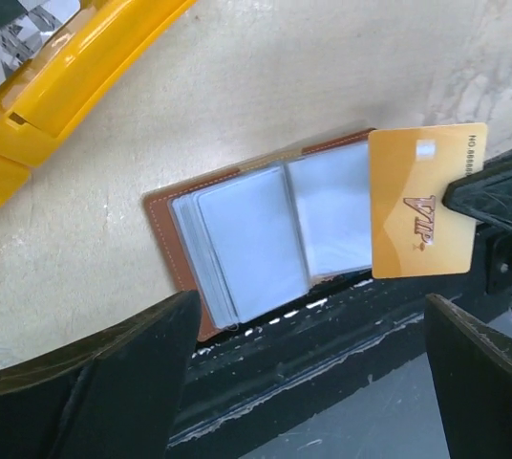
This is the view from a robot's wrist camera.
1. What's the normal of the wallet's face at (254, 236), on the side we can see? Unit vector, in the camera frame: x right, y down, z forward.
x=0.33, y=0.32, z=-0.89
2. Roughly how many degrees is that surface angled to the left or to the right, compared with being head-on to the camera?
to the right by 21°
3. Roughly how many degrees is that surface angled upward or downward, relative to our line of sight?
downward by 21°
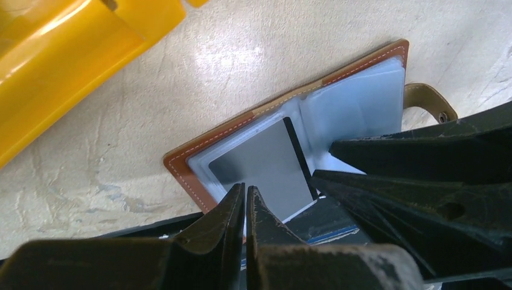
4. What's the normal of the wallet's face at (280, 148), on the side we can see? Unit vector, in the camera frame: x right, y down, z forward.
x=0.34, y=0.50, z=-0.80
